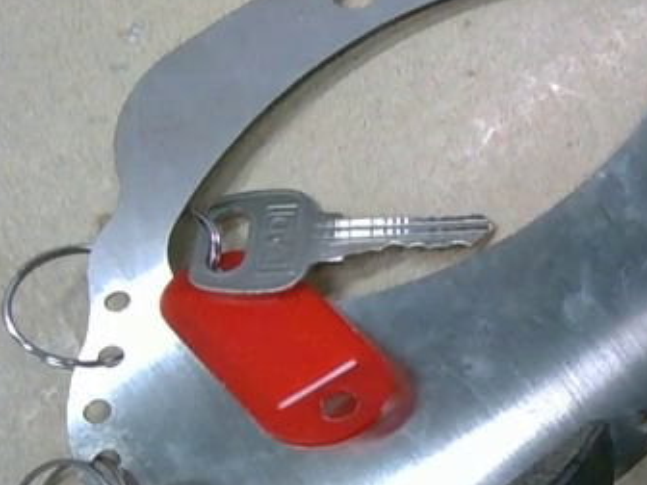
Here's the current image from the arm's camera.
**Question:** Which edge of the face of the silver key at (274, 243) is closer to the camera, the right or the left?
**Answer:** the right edge

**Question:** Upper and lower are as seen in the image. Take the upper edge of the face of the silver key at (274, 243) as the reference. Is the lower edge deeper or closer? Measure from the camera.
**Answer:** closer

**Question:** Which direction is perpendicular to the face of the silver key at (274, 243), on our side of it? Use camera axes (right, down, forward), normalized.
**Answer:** x=-0.21, y=-0.57, z=-0.79

